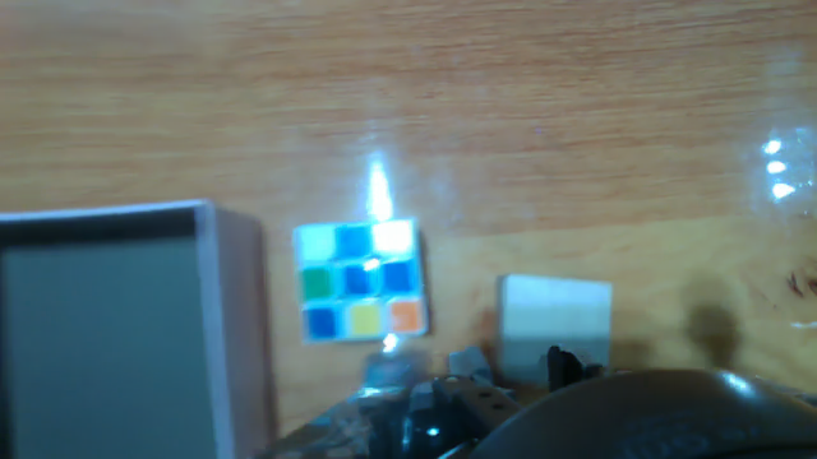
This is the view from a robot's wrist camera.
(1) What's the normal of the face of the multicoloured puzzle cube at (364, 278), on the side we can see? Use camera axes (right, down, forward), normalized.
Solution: [-0.03, -0.05, -1.00]
